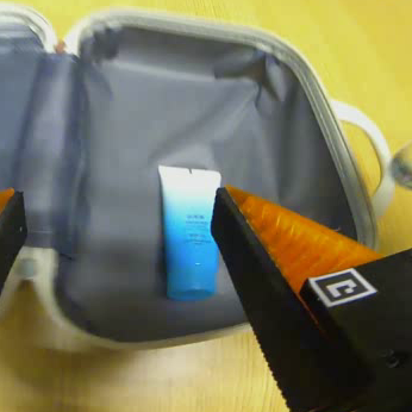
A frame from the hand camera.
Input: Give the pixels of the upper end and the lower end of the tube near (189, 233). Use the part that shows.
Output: (185, 164) and (192, 301)
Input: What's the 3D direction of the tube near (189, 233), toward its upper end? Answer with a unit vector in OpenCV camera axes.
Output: [-0.09, -0.90, 0.42]
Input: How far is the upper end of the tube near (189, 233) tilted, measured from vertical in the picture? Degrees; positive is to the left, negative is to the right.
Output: 3
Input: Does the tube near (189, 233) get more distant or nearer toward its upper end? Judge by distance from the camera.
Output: More distant
